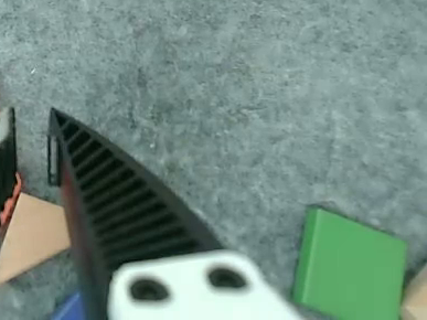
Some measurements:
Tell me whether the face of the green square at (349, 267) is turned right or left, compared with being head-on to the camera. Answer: right
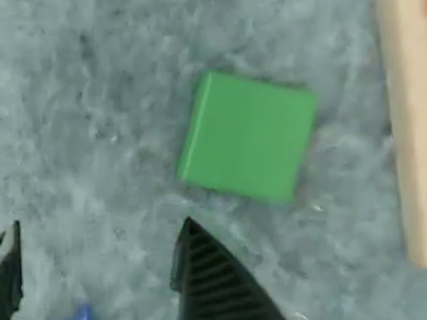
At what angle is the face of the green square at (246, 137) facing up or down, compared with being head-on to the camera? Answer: down by 3 degrees
